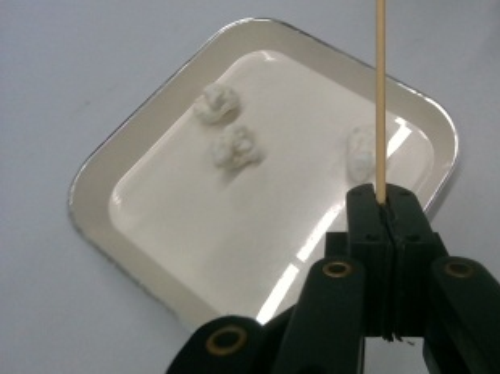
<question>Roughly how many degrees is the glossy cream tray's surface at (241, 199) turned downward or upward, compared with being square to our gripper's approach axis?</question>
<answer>39 degrees up.</answer>
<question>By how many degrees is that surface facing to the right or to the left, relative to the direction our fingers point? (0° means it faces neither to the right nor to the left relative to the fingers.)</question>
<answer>2 degrees left.</answer>
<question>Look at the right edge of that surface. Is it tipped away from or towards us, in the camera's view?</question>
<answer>Towards.</answer>
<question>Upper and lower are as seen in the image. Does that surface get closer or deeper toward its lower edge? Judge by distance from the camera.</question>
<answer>Closer.</answer>
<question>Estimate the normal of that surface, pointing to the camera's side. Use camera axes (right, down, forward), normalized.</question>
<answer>x=-0.26, y=-0.37, z=-0.89</answer>
